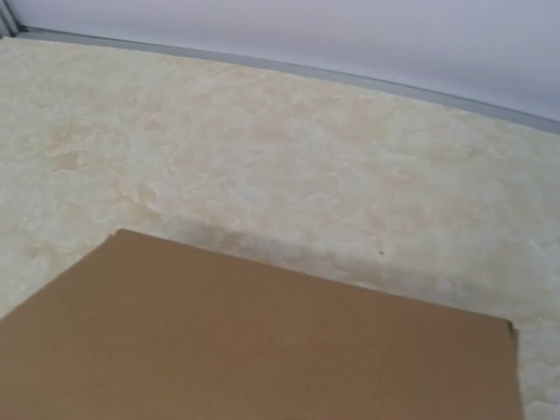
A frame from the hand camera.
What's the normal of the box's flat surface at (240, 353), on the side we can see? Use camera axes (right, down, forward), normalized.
[0.03, -0.88, -0.48]

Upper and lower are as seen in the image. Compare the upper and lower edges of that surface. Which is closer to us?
The lower edge

